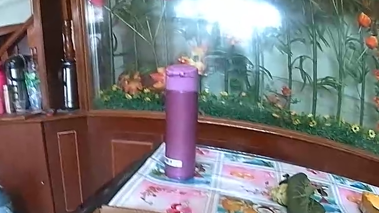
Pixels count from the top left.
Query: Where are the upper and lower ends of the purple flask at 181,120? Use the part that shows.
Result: 181,62 and 178,180
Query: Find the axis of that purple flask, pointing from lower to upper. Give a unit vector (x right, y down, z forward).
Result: [0.05, -0.99, -0.11]
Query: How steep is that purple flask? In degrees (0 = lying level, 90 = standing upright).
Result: 90 degrees
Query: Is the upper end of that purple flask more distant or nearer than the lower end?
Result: nearer
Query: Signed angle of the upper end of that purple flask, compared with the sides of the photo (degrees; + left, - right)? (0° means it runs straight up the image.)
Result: -1
